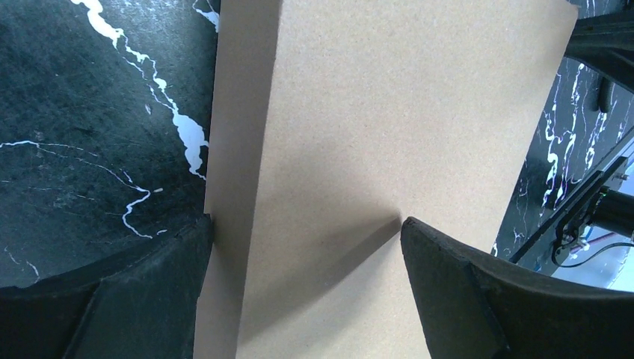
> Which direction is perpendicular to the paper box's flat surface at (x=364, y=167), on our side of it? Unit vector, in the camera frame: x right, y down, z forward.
(0.54, 0.33, -0.77)
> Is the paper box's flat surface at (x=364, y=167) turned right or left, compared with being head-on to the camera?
Right.
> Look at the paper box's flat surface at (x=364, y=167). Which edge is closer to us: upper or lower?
The upper edge.
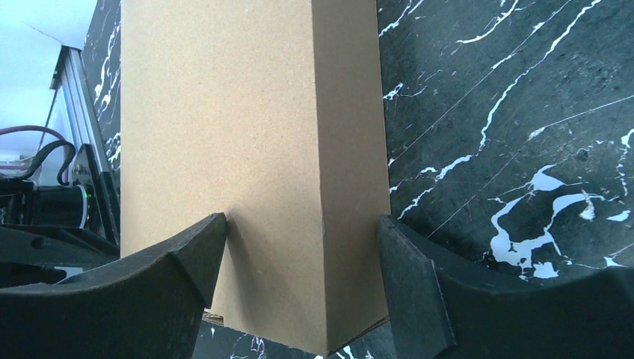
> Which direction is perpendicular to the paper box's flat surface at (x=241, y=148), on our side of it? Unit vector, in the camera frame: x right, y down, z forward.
(-0.59, -0.04, -0.80)
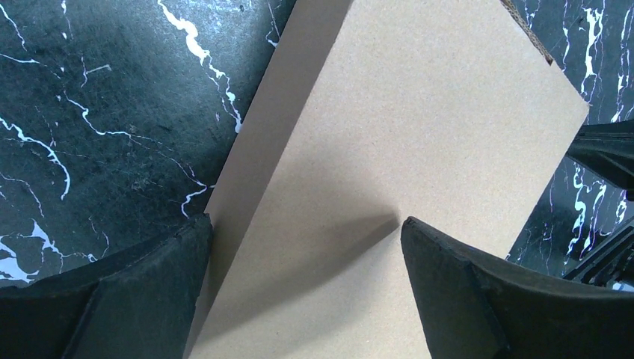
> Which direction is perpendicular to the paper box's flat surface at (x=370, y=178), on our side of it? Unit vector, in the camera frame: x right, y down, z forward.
(0.46, 0.30, -0.84)
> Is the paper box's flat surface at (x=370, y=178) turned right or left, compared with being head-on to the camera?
Right.
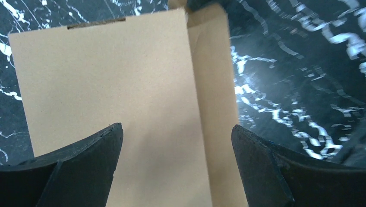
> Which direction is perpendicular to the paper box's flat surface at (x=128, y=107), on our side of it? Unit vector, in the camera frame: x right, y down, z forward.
(0.04, 0.06, -1.00)
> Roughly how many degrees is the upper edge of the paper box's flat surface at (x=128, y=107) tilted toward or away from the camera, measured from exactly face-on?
5° toward the camera.
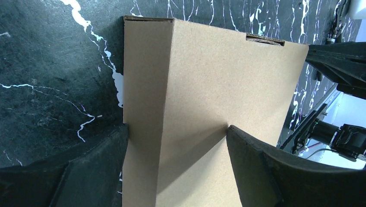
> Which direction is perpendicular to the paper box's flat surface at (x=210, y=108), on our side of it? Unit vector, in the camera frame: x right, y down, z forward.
(0.63, 0.34, -0.70)
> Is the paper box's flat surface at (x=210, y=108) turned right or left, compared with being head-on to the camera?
Right.
